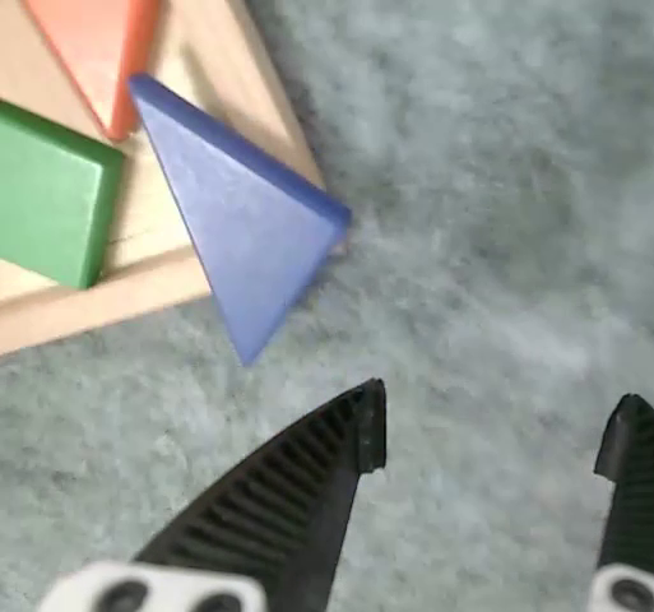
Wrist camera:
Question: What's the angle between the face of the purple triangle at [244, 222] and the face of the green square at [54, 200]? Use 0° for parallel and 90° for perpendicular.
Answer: 8 deg

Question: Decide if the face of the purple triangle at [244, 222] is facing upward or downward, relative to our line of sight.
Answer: down

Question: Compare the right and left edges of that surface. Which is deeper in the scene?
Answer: the left edge

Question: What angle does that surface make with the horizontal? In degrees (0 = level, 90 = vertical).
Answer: 8 deg

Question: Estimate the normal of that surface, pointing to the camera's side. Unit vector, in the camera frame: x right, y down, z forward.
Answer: x=-0.34, y=0.49, z=-0.81

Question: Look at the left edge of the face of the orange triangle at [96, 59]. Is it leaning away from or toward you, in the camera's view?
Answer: away

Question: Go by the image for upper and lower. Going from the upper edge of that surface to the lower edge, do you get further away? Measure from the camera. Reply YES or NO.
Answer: YES

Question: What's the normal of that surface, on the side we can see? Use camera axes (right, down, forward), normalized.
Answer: x=-0.17, y=0.52, z=-0.84

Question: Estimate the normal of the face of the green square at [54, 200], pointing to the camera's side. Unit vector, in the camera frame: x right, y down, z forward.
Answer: x=-0.20, y=0.51, z=-0.84

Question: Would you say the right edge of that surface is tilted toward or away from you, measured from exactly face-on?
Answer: toward

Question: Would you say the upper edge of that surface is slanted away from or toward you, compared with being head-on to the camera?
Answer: toward

